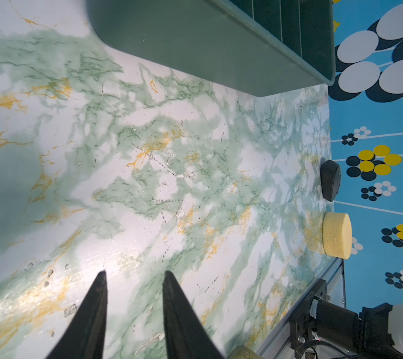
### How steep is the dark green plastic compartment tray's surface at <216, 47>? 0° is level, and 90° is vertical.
83°

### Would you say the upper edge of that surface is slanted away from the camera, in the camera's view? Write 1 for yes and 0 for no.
0

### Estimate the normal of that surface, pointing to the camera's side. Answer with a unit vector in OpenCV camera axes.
(-0.05, 0.99, 0.14)

